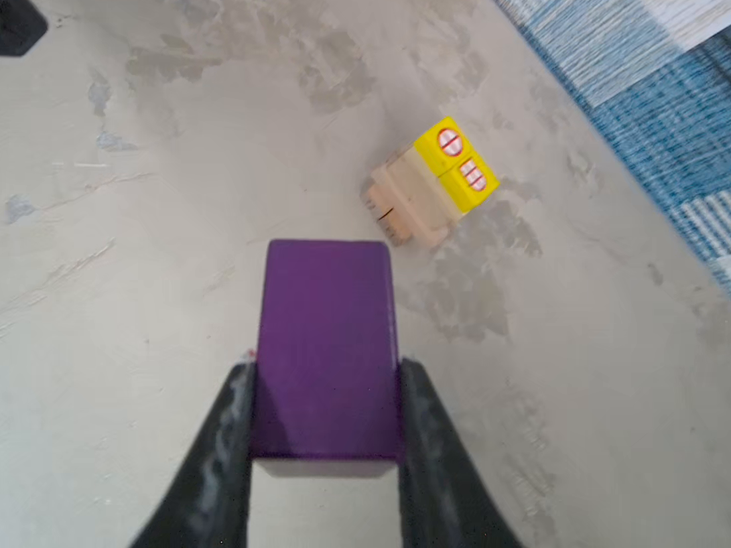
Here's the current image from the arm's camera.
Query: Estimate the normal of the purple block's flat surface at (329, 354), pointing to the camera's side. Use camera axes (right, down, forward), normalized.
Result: x=0.10, y=-0.34, z=-0.93
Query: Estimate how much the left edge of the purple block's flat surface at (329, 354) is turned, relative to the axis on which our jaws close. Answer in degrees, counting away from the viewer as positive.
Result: -1
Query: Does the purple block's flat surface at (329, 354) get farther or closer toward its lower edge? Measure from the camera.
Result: closer
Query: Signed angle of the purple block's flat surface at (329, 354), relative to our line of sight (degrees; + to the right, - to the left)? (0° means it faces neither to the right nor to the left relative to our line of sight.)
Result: 2
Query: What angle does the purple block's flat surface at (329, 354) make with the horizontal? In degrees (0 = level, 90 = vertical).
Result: 21°
